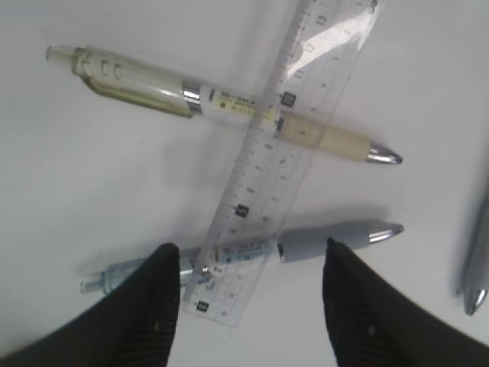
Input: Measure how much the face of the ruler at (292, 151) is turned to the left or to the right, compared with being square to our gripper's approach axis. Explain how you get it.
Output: Normal (right, down, forward): (-0.01, 0.32, -0.95)
Fingers: (0.01, -0.39, 0.92)
Result: 0°.
